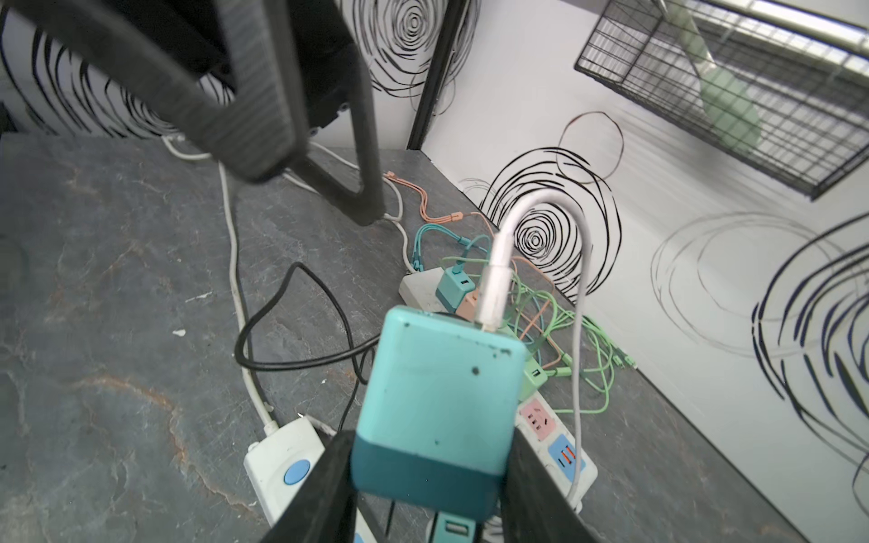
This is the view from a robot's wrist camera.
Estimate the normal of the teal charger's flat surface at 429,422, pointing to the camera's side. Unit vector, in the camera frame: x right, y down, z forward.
(0.05, -0.08, -1.00)
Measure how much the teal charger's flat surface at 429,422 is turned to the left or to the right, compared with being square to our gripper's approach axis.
0°.
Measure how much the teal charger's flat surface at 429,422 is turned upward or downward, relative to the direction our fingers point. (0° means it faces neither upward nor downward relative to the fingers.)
Up by 32°.
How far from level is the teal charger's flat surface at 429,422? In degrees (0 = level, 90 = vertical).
46°.
